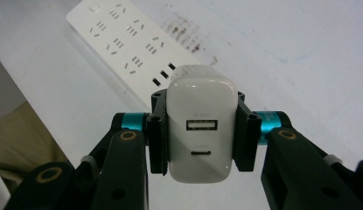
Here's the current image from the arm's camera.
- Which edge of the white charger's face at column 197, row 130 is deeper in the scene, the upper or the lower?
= The lower edge.
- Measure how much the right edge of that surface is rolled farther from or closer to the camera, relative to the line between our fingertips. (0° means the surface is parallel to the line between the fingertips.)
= Closer to the camera by 1 degree.
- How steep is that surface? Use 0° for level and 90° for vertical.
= 29 degrees.
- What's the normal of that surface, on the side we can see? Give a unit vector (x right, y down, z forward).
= x=0.01, y=0.25, z=-0.97
